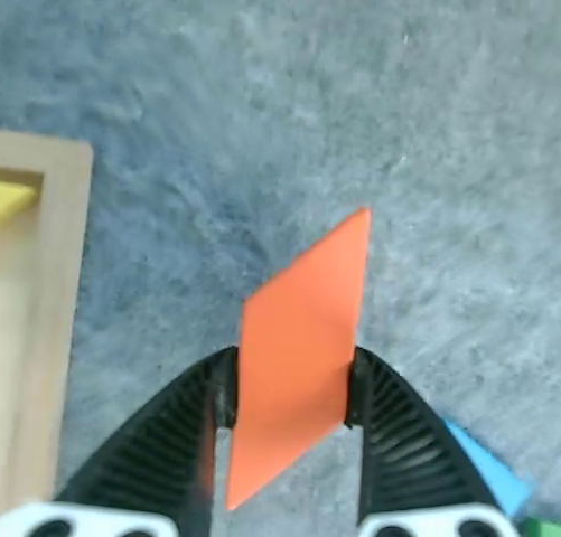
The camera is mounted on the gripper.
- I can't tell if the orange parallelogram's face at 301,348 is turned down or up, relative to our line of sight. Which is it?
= Down
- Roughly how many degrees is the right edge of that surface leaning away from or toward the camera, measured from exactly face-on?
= 3° away
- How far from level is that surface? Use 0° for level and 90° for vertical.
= 12°
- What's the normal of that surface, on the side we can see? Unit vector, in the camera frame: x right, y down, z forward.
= (0.01, 0.18, -0.98)
